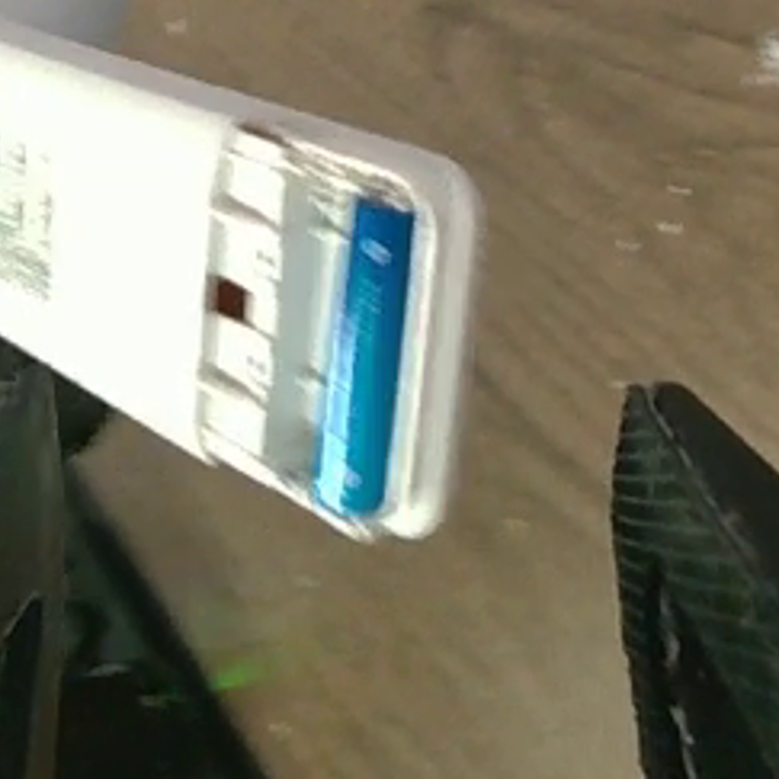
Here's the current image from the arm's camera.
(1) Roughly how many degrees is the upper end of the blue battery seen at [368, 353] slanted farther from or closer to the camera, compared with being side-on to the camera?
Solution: 21 degrees closer to the camera
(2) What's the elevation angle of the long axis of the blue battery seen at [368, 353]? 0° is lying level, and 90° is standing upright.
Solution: 9 degrees
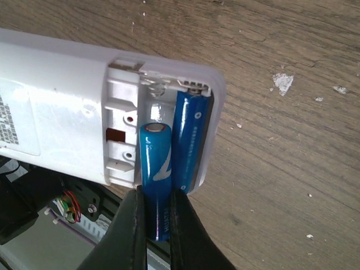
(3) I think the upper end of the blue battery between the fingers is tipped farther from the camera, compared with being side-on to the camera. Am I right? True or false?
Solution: False
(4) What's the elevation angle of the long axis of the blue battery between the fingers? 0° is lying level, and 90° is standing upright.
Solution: 1 degree
